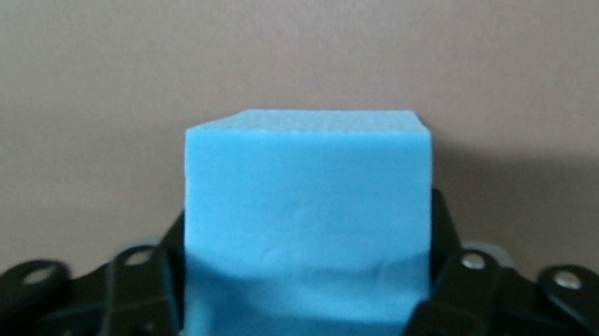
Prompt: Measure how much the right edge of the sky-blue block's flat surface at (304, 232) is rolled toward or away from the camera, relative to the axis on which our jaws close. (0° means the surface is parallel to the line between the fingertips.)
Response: 1° toward.

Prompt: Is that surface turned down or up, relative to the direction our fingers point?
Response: Up.

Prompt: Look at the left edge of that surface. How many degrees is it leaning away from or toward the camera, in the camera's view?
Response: 7° away.

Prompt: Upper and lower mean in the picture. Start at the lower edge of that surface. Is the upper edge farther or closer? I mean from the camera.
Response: Closer.

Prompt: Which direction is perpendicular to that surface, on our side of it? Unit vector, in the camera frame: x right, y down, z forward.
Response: x=-0.12, y=0.20, z=-0.97

